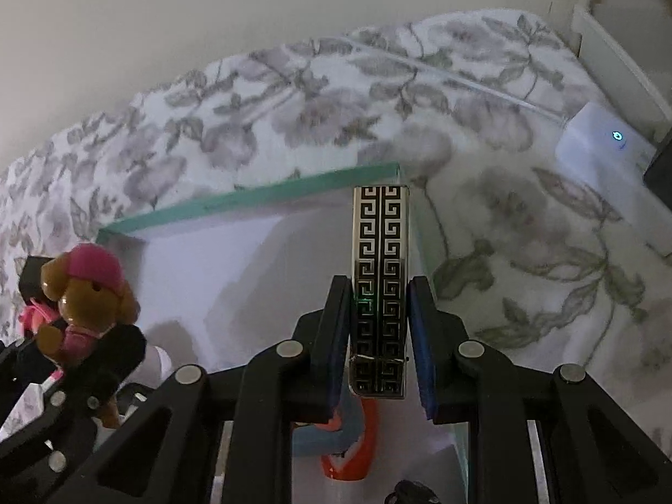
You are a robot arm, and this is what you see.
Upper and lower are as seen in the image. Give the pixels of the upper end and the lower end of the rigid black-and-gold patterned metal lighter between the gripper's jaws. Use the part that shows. (383, 183) and (375, 399)
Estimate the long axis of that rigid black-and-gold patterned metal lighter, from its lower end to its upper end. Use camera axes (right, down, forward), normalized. (0.07, -0.99, 0.14)
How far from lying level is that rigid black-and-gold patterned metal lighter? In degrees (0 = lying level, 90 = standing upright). 13°
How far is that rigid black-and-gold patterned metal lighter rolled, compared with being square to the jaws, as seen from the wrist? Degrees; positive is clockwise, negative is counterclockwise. 3
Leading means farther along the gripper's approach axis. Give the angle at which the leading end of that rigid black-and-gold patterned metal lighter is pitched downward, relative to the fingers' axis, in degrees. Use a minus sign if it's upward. -57
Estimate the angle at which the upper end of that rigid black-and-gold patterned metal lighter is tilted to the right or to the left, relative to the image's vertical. 2° right
